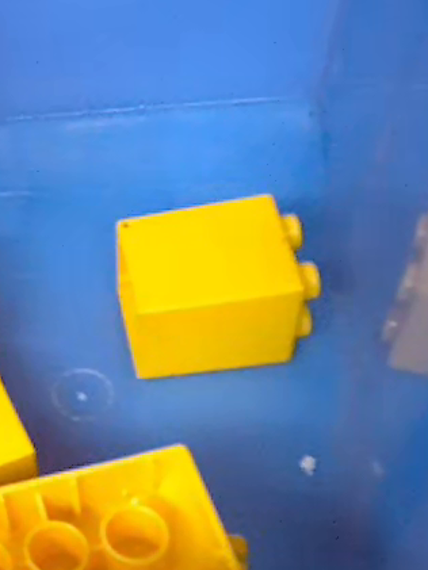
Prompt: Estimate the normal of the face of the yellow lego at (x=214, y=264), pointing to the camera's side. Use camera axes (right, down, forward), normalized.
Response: (0.05, -0.57, -0.82)

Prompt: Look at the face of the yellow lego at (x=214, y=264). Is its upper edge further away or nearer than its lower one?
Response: further away

